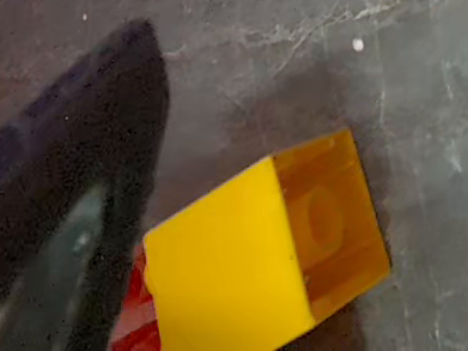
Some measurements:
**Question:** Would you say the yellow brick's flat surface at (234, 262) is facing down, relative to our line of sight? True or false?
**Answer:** true

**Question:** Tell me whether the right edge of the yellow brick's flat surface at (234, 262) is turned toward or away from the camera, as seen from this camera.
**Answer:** toward

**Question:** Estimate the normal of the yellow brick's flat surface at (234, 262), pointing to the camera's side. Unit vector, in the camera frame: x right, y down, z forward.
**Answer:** (-0.64, 0.18, -0.75)

